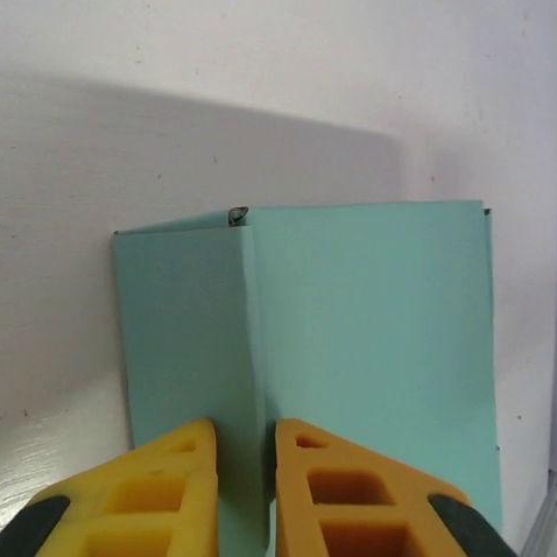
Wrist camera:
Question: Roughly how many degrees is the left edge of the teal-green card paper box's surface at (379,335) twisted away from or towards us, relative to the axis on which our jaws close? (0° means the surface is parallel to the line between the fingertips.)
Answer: 46° towards us

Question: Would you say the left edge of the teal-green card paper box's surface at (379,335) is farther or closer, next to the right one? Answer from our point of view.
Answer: closer

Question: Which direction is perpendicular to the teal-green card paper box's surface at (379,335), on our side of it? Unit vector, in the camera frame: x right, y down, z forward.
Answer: x=0.77, y=0.00, z=-0.64

